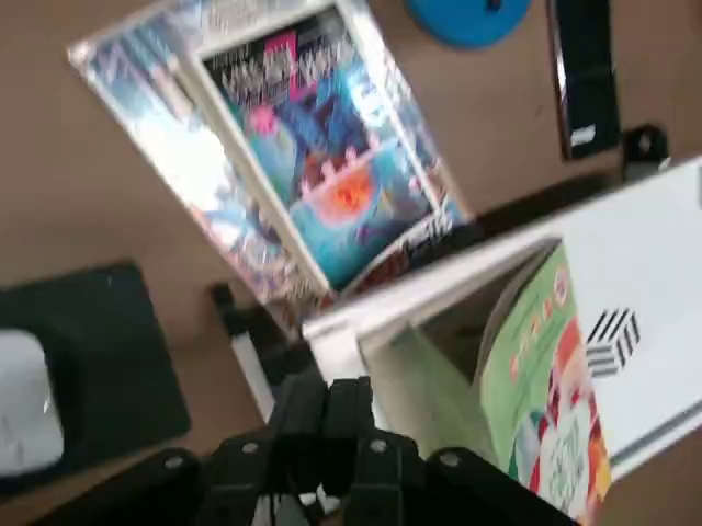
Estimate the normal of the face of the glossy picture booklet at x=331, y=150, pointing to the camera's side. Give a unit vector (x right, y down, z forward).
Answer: (0.55, 0.06, -0.83)
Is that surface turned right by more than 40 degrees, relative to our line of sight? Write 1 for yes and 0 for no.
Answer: 0
